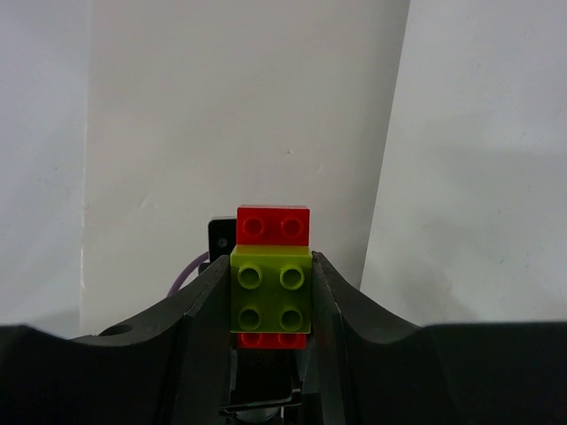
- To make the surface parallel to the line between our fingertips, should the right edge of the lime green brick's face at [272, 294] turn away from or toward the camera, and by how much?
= 0°.
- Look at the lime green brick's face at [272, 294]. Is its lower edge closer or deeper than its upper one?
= Deeper.
